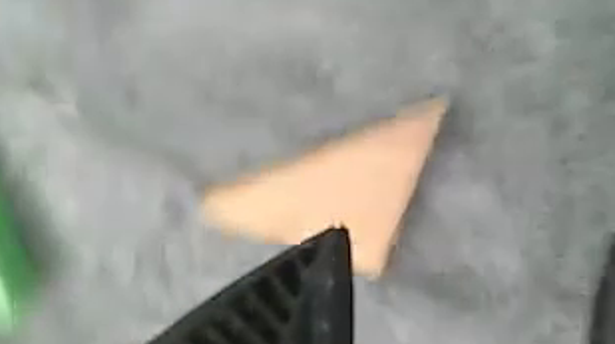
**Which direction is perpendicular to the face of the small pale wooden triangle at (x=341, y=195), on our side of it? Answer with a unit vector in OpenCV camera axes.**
x=-0.09, y=0.25, z=-0.96

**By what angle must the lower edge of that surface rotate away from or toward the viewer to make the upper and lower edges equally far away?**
Turn it toward the viewer by 16°.

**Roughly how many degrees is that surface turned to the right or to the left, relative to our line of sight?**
To the left by 3°.

